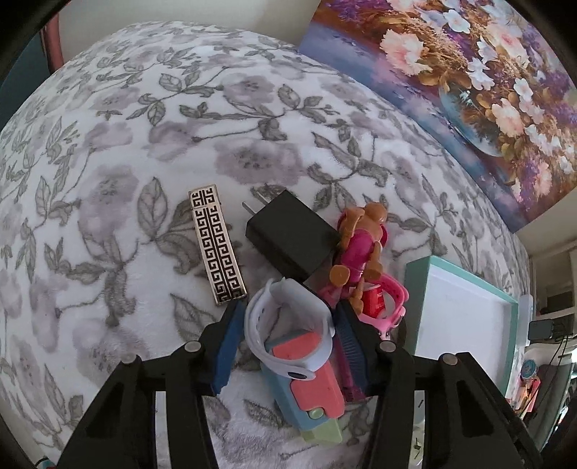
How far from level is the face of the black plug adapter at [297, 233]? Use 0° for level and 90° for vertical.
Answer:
6°
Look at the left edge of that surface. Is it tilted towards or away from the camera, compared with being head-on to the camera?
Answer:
towards
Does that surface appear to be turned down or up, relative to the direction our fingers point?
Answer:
up
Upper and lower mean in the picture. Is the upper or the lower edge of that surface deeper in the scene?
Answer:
upper
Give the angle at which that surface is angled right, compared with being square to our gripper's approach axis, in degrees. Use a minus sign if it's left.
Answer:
11
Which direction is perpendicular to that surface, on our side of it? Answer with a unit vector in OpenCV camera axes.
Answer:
(0.18, -0.39, -0.90)
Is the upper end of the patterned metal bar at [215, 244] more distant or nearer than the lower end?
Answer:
more distant
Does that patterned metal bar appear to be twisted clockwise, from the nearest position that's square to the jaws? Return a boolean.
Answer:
false
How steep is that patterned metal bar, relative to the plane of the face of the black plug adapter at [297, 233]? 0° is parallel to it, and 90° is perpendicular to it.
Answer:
6°
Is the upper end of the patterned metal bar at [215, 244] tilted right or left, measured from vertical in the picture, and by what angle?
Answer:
left by 16°
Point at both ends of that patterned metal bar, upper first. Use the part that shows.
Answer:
[200, 187] and [232, 300]
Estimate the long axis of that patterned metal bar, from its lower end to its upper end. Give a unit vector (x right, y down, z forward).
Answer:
(-0.35, -0.91, 0.22)
